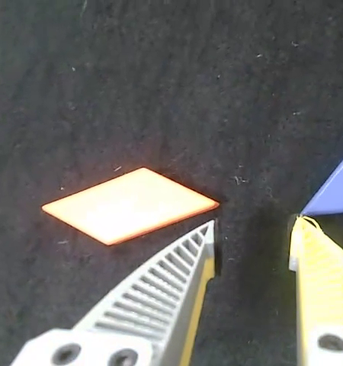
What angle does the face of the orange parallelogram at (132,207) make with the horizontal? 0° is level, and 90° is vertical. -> 1°
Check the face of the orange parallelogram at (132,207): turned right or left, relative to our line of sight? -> Left
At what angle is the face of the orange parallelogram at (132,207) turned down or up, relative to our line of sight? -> Up by 2°
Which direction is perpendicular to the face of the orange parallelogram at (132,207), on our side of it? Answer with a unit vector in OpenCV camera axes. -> x=-0.33, y=-0.10, z=-0.94
